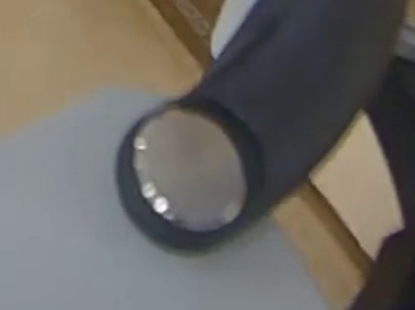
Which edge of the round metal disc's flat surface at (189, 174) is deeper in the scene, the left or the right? Right
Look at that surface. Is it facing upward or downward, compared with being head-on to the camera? Up
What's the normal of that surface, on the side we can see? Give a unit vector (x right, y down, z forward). (0.24, -0.29, -0.93)
